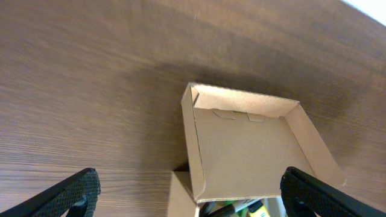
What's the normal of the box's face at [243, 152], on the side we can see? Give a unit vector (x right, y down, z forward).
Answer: [0.34, -0.62, -0.70]
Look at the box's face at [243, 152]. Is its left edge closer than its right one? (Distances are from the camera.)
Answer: Yes
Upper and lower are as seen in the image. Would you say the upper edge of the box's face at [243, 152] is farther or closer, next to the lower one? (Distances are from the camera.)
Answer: Farther
